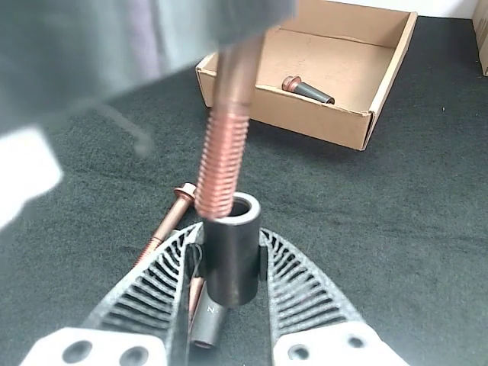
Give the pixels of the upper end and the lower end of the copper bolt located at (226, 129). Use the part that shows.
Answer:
(241, 32) and (213, 219)
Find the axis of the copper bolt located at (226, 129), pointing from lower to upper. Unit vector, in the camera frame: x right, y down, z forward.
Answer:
(0.16, -0.93, -0.32)
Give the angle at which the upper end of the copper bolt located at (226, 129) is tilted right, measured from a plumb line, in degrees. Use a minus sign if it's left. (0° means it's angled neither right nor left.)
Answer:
24
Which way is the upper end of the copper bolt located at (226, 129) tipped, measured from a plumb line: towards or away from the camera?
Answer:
Away from the camera.
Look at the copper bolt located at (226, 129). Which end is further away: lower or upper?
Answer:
The lower end.
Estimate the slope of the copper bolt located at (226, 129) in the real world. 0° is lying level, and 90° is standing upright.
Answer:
54 degrees.
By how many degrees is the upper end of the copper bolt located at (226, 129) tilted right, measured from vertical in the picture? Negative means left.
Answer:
9
